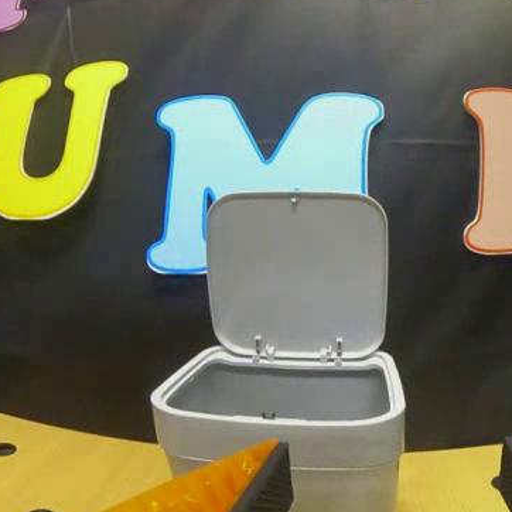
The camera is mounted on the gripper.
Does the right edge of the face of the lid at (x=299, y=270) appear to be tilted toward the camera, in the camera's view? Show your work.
Normal (right, down, forward): x=-0.26, y=0.19, z=-0.95
Result: yes
